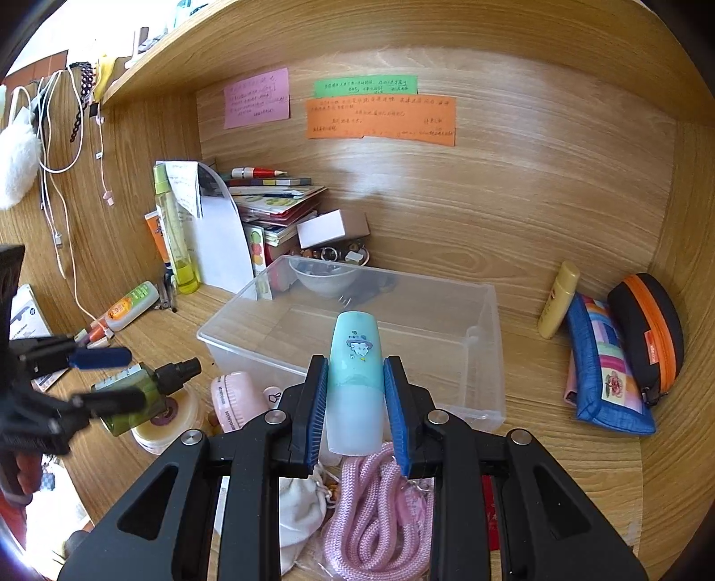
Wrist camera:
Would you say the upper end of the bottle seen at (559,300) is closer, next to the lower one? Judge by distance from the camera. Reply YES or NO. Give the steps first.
Ends: upper (572,263); lower (542,337)
Axis, lower to upper (right, down, forward): [-0.03, -0.83, -0.55]
Result: YES

